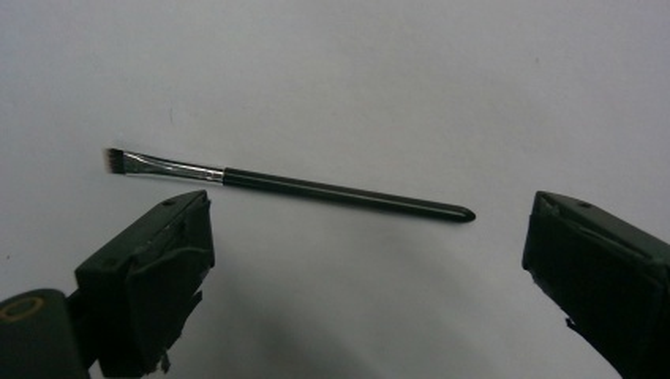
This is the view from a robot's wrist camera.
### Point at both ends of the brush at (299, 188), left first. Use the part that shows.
(105, 157) and (475, 216)

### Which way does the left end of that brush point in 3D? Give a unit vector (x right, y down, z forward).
(-0.99, -0.16, -0.02)

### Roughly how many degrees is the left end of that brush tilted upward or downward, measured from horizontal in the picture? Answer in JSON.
{"direction": "up", "degrees": 9}

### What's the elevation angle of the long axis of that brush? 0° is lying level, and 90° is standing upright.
2 degrees

